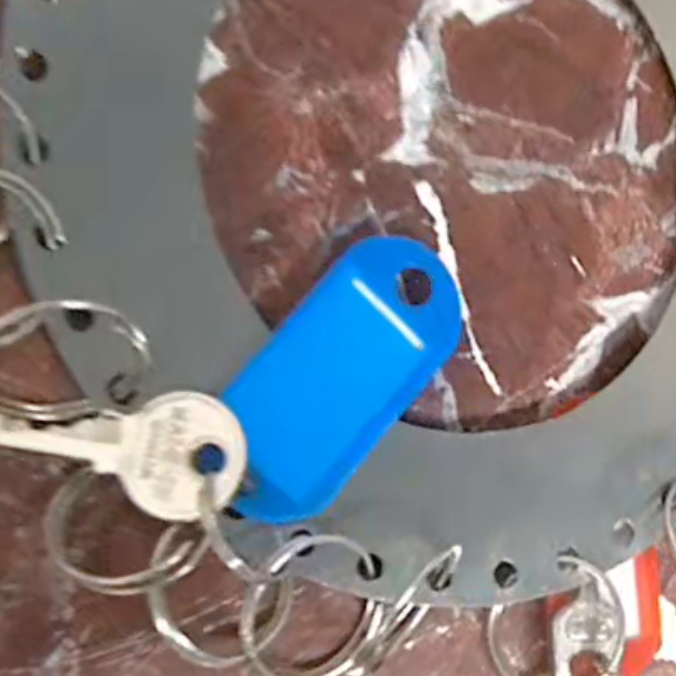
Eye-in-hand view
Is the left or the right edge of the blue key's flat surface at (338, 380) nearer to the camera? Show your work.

Normal (right, down, forward): (0.18, -0.14, -0.97)
Result: Left

